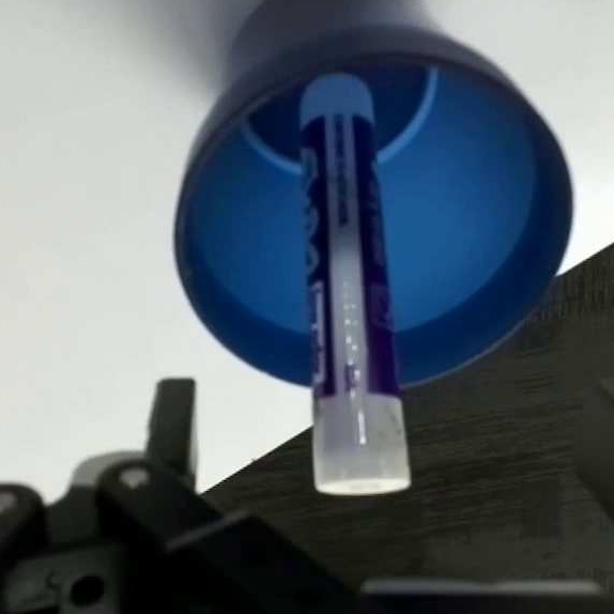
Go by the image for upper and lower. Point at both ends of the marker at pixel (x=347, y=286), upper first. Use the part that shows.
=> (x=333, y=74) and (x=361, y=494)
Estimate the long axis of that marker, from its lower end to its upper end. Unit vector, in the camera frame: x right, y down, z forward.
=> [-0.04, -0.91, 0.40]
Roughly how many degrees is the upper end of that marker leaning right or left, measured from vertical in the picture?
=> 4 degrees left
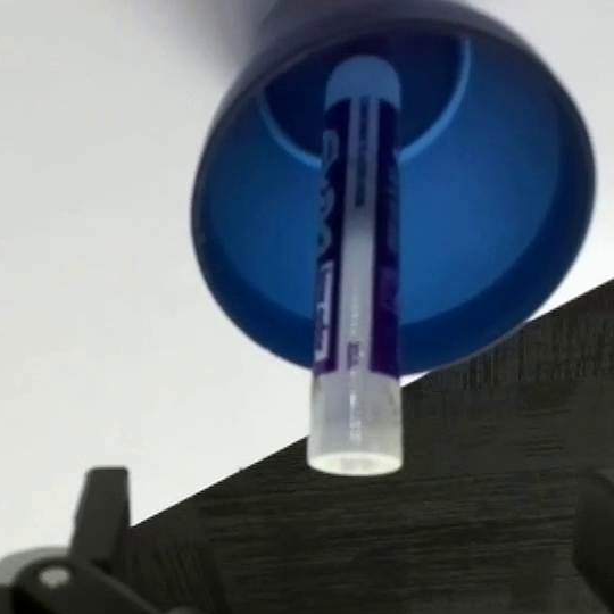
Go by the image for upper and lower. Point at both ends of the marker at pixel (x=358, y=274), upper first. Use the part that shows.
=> (x=363, y=55) and (x=353, y=476)
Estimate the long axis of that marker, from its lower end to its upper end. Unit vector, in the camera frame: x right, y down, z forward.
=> [0.03, -0.90, 0.44]
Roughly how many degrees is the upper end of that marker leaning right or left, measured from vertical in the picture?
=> 1 degree right
